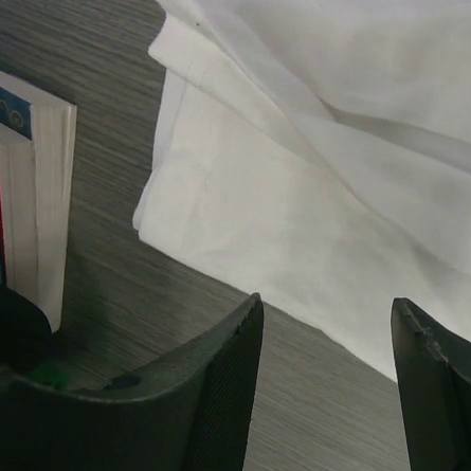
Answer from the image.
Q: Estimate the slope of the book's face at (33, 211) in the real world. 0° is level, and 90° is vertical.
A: 89°.
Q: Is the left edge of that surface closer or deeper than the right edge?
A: Closer.
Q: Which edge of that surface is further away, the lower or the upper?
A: The lower edge.
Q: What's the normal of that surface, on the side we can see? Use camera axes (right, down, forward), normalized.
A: [0.84, 0.41, -0.36]
